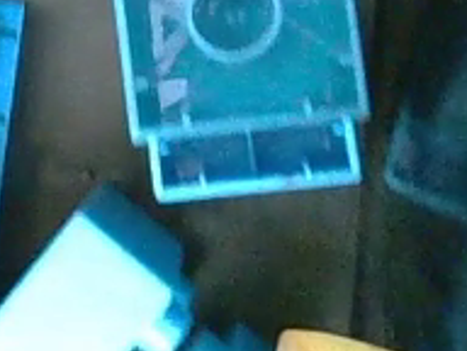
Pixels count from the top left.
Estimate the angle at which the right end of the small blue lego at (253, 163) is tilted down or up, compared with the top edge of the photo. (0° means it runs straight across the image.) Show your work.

Ends: right (358, 149); left (151, 175)
Result: up by 7°

